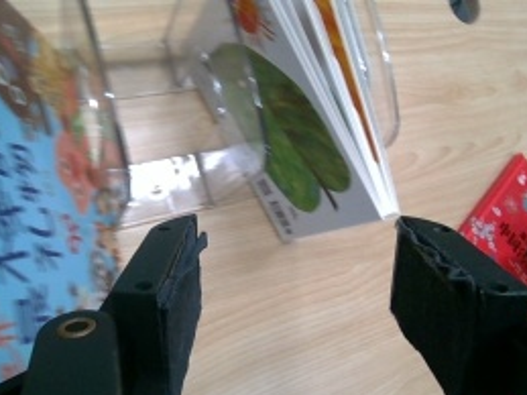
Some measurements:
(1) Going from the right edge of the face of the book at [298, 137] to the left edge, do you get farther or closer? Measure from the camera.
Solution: farther
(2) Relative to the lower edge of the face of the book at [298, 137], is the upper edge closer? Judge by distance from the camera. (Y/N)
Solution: Y
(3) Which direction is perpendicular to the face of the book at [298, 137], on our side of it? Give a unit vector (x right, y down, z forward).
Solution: (-0.76, 0.46, -0.47)
